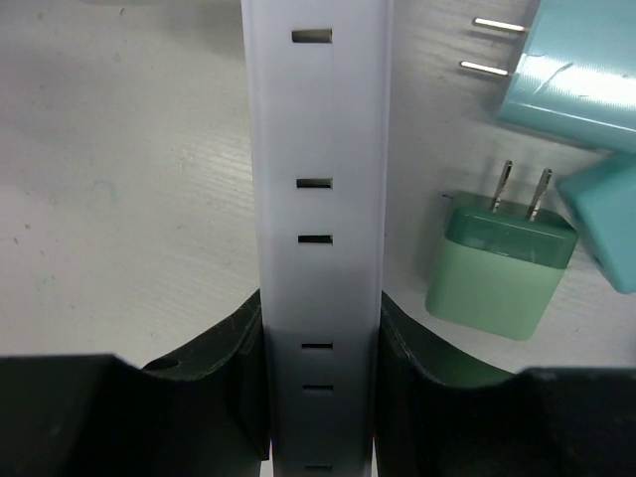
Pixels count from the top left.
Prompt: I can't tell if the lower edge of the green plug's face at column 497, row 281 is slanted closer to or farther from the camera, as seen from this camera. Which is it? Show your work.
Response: Normal (right, down, forward): (-0.29, 0.39, -0.87)
Result: Farther.

